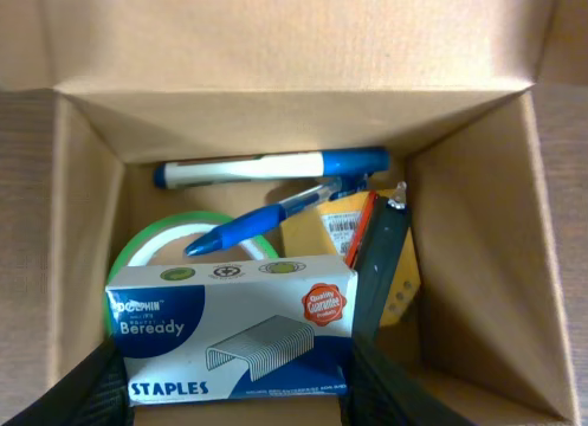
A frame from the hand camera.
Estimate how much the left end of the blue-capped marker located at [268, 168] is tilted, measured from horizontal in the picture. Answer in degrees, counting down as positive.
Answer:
5
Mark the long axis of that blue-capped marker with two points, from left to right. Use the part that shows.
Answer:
[153, 177] and [388, 158]
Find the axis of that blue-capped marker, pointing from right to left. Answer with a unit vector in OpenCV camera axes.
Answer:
x=-1.00, y=0.07, z=-0.04
